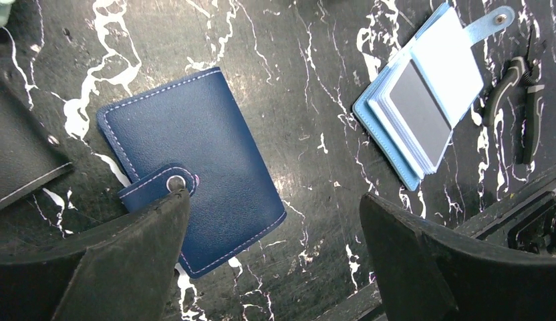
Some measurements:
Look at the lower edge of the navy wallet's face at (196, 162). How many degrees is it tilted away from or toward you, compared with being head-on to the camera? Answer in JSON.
{"direction": "toward", "degrees": 1}

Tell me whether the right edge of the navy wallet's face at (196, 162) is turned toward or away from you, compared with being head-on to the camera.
Away.

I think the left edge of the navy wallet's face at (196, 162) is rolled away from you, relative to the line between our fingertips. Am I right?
No.

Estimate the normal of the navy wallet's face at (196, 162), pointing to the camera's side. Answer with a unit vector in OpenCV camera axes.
[0.51, -0.03, -0.86]

